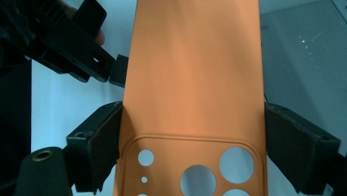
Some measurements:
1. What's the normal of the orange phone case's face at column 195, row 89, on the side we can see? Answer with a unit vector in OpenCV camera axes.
x=-0.03, y=-0.23, z=-0.97
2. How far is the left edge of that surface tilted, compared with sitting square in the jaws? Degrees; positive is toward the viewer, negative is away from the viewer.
-3
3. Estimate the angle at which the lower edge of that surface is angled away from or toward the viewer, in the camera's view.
16° toward.
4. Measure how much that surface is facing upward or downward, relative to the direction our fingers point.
31° up.
